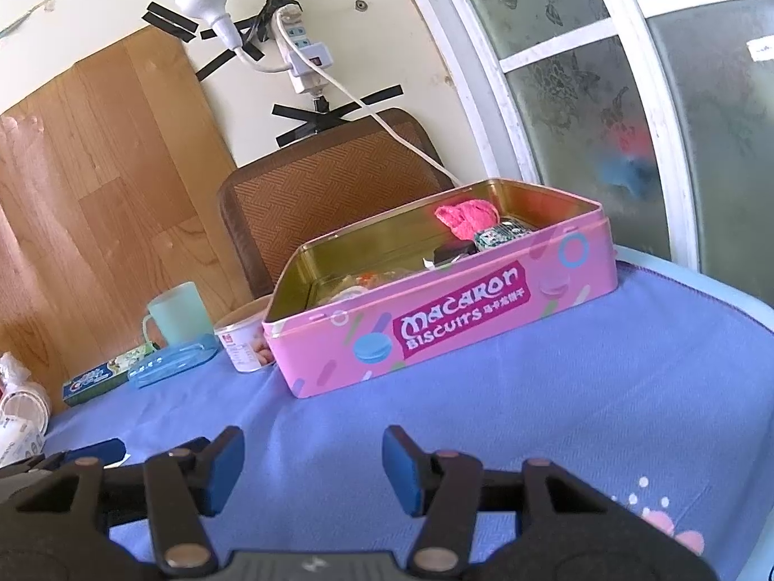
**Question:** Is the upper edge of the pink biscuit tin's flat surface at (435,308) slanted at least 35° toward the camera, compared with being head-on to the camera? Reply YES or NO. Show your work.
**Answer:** Normal (right, down, forward): [0.09, 0.33, -0.94]
Result: NO

